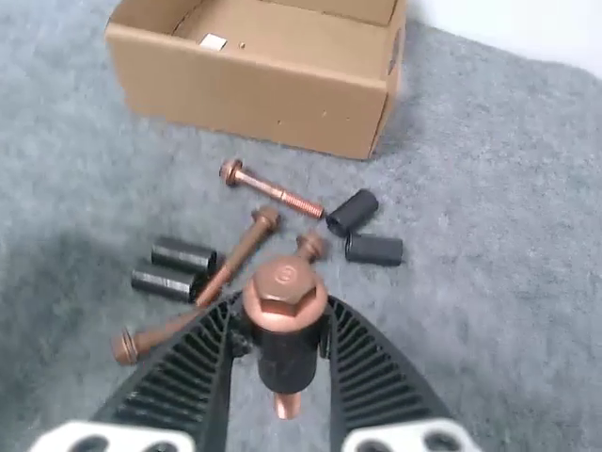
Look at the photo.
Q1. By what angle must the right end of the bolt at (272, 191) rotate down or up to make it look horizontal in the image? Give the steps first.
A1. Ends: right (322, 214); left (221, 166)
Result: turn it up by 25 degrees

